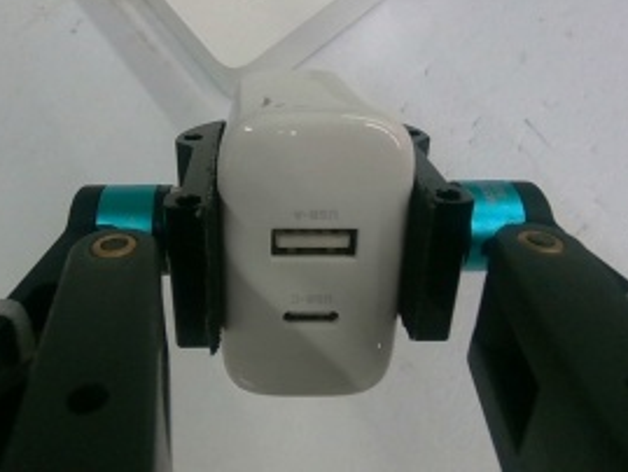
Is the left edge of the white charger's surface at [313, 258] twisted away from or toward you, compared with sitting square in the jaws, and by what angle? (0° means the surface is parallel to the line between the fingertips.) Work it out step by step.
Normal (right, down, forward): (0.09, 0.38, -0.92)
Line between the fingertips: (0.99, 0.00, 0.12)
Result: away by 1°
